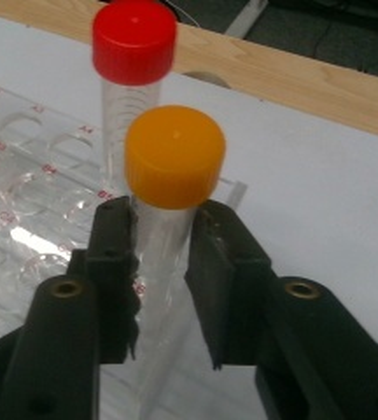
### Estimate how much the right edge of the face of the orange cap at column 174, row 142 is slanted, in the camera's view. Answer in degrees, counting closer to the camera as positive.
-7

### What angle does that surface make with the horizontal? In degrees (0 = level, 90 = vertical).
3°

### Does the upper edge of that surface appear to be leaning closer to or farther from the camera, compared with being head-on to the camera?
farther

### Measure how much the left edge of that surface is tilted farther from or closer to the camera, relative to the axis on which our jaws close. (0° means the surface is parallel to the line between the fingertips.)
farther by 1°

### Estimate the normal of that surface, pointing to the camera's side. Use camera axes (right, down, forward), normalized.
[0.14, -0.52, -0.84]

